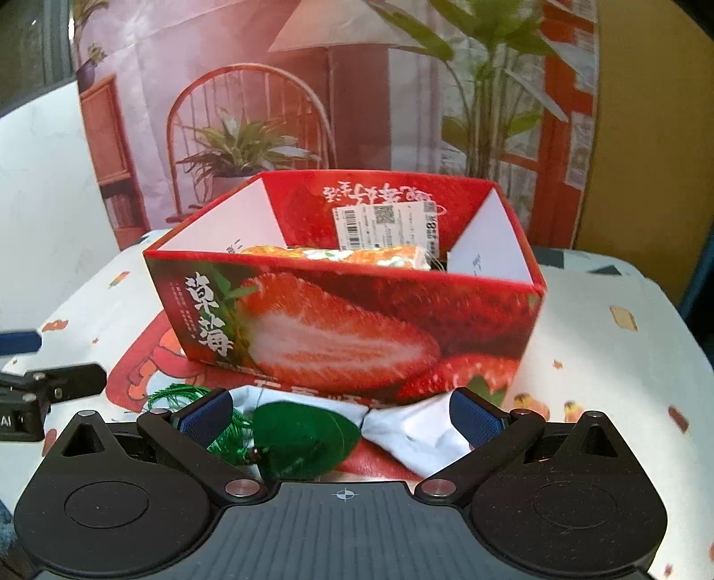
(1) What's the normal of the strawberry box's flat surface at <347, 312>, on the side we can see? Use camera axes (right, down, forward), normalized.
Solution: (-0.25, 0.55, -0.80)
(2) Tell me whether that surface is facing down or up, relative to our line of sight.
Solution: down
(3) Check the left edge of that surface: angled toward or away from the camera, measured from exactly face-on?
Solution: away
